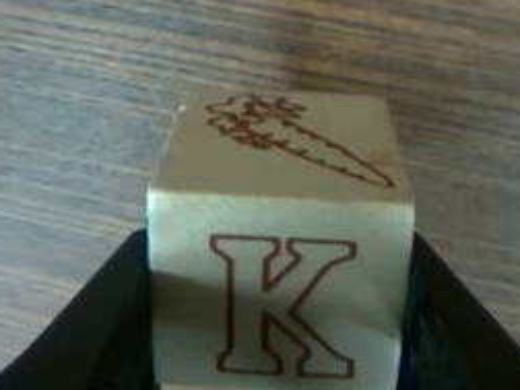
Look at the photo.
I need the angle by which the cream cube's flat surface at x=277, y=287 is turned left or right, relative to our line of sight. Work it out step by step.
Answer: Normal (right, down, forward): [-0.05, 0.47, -0.88]
Result: Left by 2°
